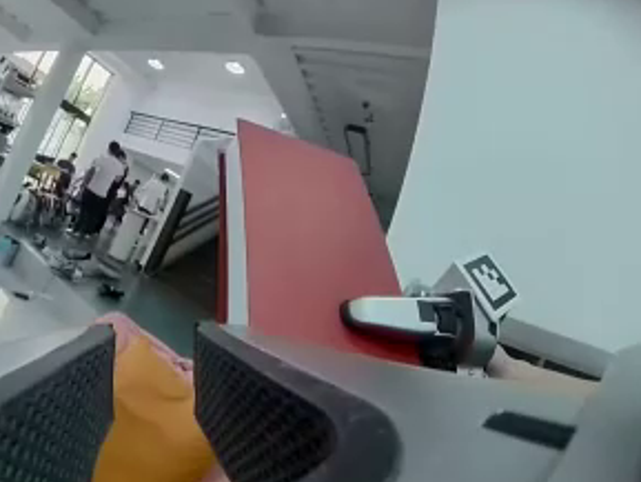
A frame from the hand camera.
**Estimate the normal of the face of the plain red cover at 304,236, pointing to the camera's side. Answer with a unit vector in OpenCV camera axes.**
[0.58, -0.47, -0.67]

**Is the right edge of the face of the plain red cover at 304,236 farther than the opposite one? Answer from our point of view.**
Yes.

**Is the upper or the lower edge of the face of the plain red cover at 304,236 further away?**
The upper edge.

